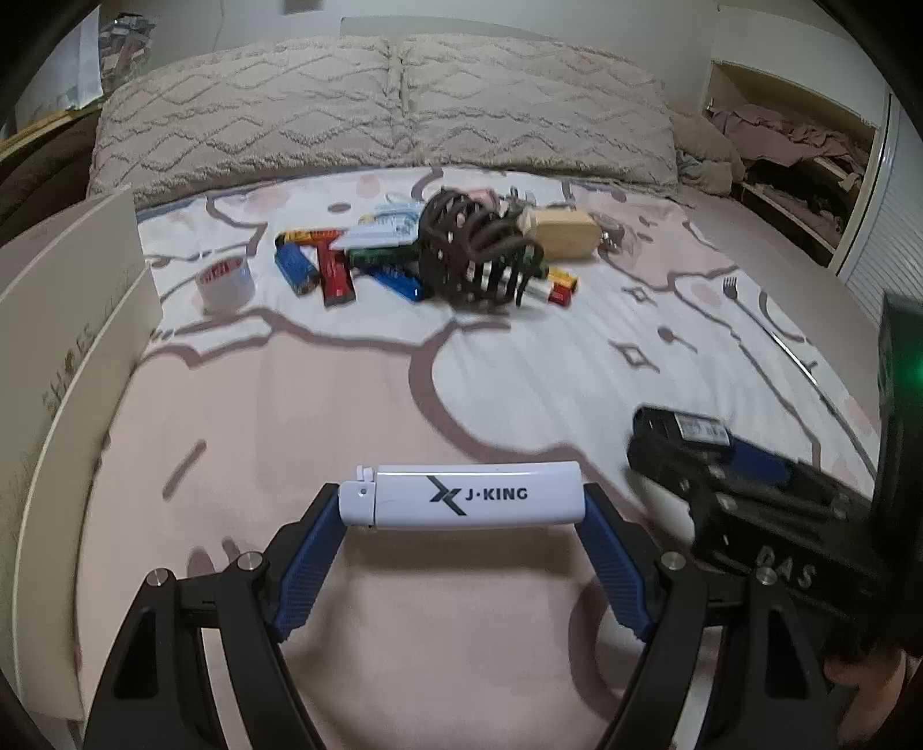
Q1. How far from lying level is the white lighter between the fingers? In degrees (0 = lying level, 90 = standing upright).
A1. 5 degrees

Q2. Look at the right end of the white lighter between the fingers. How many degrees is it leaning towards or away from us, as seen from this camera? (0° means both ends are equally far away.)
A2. 0 degrees

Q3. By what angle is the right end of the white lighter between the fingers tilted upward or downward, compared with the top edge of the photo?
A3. 2 degrees up

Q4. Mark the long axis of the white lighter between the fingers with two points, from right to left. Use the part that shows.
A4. (584,490) and (338,497)

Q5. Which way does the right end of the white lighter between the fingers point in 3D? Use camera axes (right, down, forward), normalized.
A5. x=1.00, y=-0.03, z=0.01

